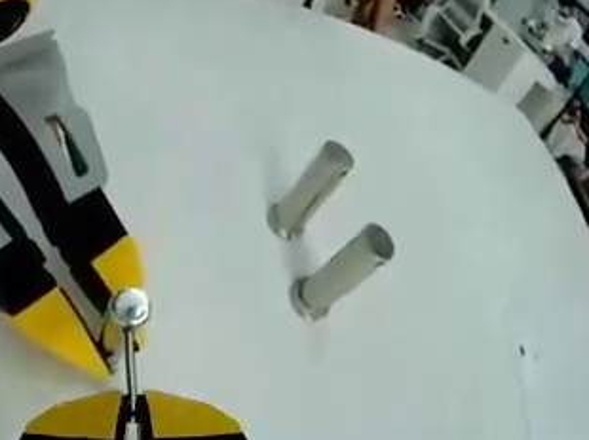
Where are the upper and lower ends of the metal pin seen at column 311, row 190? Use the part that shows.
column 346, row 148 and column 274, row 232
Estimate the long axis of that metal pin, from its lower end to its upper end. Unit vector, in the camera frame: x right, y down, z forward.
[0.51, -0.54, -0.67]
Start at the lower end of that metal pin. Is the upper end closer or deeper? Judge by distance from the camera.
closer
